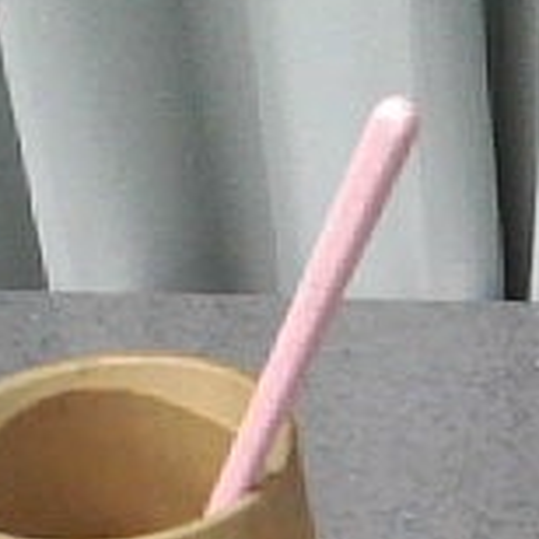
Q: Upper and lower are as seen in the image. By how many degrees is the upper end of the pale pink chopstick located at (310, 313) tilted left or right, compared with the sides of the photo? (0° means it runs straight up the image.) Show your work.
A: Ends: upper (405, 98); lower (219, 518)
Result: 24 degrees right
